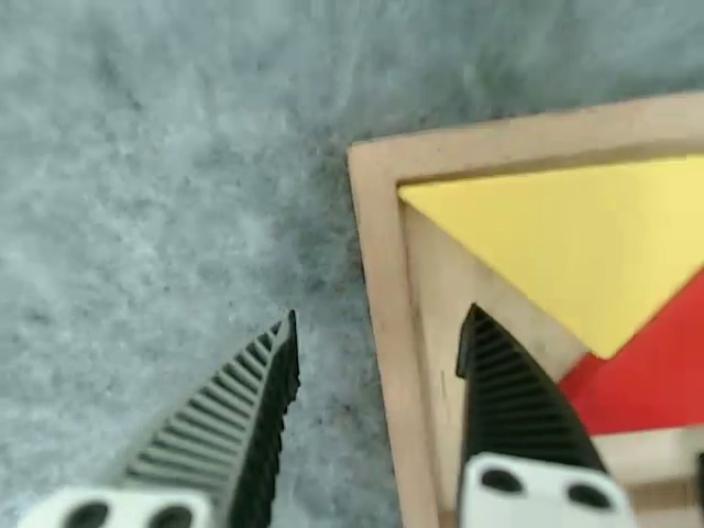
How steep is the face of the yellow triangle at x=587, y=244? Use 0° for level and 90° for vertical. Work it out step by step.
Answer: Normal (right, down, forward): x=-0.01, y=0.20, z=-0.98
Up: x=0.07, y=0.23, z=-0.97
Result: 5 degrees
